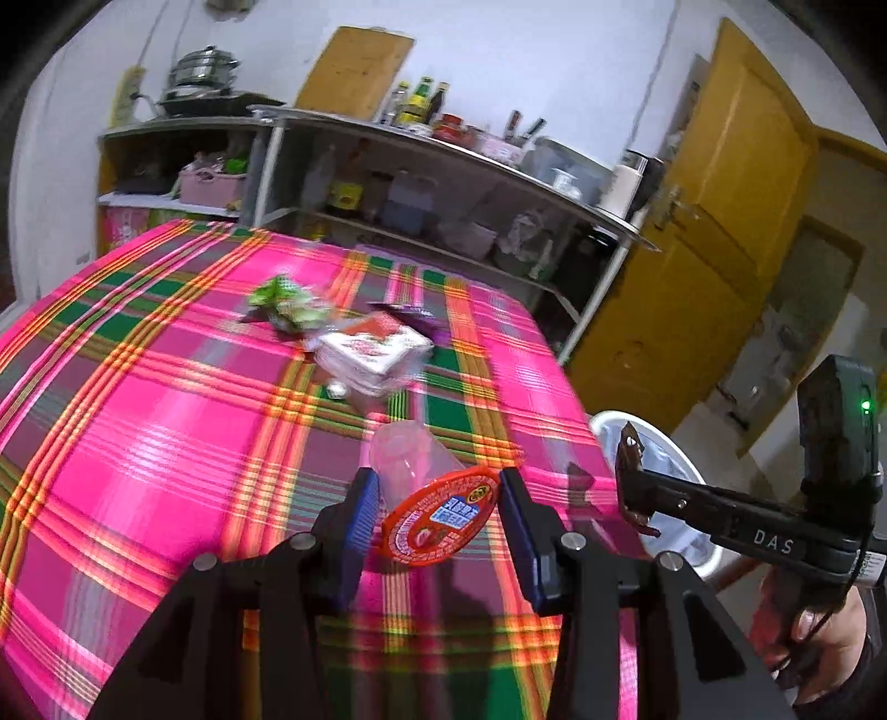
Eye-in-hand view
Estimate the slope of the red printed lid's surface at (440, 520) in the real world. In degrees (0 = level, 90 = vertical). 74 deg
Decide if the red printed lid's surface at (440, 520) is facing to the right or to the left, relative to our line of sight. right
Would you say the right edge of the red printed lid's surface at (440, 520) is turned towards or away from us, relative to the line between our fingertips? away
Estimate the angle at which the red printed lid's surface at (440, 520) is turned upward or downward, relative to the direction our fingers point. down by 14 deg
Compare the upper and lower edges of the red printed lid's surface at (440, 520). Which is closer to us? upper
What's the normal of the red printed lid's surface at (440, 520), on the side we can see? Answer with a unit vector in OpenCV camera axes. x=0.46, y=0.38, z=-0.80
